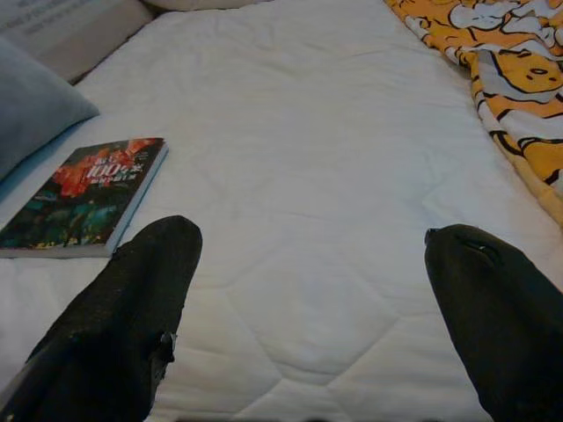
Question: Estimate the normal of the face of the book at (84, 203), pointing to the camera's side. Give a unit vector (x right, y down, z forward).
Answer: [-0.15, -0.71, -0.69]

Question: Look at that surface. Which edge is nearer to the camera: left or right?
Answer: the right edge

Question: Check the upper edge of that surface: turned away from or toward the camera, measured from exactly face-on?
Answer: away from the camera

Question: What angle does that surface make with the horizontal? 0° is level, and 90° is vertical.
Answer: 1 deg

